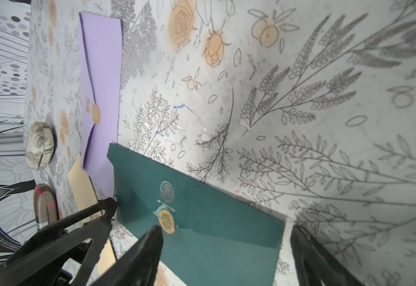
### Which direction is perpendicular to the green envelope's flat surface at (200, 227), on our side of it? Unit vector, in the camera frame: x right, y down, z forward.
x=-0.62, y=0.14, z=-0.77

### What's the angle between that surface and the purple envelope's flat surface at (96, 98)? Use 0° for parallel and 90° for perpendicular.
0 deg

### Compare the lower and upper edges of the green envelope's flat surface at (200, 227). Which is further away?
the lower edge

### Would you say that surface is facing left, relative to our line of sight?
yep

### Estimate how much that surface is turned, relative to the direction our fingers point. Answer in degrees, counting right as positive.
-33

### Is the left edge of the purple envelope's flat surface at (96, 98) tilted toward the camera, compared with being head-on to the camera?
nope

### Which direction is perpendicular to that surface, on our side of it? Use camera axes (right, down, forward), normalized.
x=-0.62, y=0.14, z=-0.77

